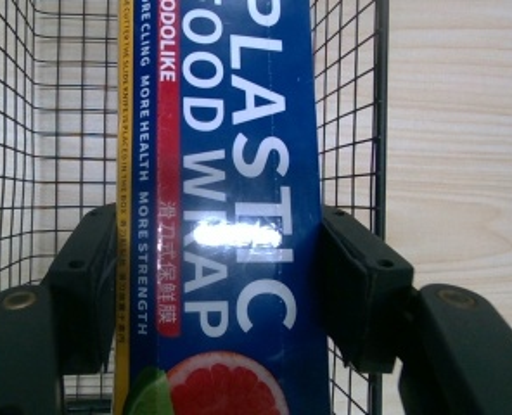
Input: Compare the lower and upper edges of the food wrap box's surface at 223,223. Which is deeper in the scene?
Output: upper
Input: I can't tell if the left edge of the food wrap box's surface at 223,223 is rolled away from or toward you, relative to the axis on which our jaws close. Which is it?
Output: toward
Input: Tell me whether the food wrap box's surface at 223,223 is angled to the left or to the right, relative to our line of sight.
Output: right
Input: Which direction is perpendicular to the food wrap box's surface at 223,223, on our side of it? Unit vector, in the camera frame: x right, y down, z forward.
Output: x=0.35, y=-0.18, z=-0.92
